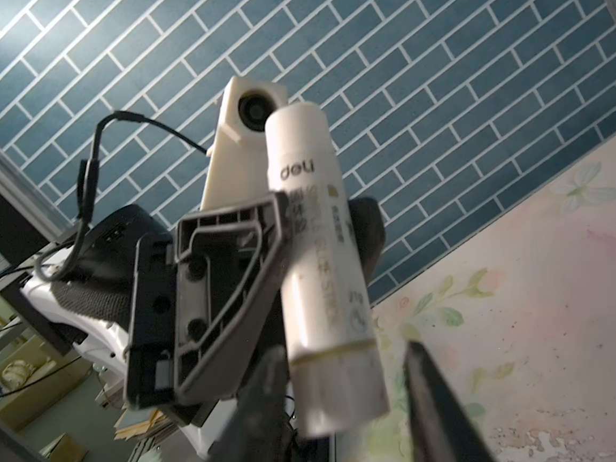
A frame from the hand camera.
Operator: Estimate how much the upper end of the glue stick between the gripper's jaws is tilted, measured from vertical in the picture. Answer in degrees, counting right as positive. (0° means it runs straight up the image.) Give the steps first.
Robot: Ends: upper (297, 101); lower (349, 430)
Result: -9
